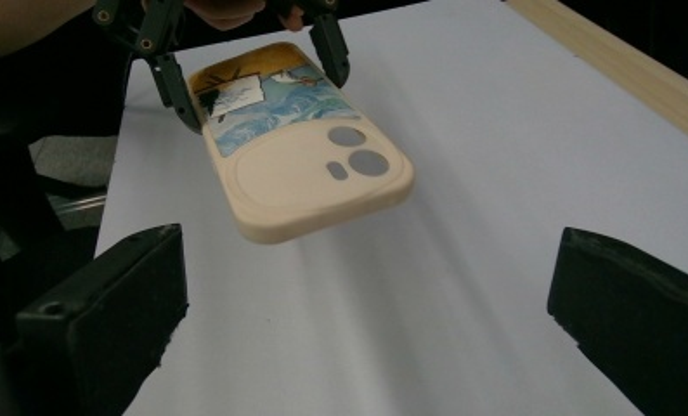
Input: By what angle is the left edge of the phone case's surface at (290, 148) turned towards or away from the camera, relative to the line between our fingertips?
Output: Away by 5 degrees
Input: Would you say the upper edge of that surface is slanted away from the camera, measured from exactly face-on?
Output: Yep
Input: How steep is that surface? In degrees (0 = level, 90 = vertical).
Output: 7 degrees
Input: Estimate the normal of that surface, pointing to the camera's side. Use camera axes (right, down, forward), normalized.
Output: [-0.05, -0.70, -0.71]
